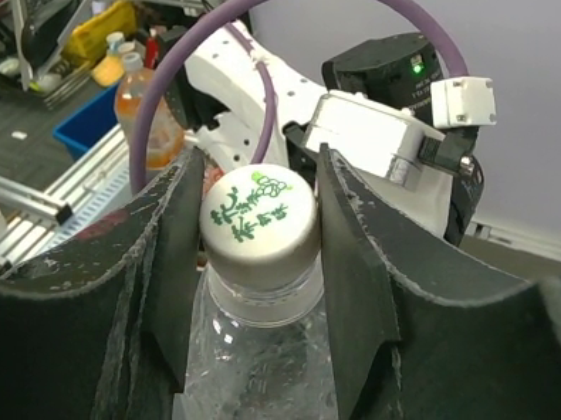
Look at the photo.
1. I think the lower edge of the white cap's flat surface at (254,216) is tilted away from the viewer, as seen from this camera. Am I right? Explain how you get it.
Normal (right, down, forward): [-0.05, -0.54, -0.84]
Result: no
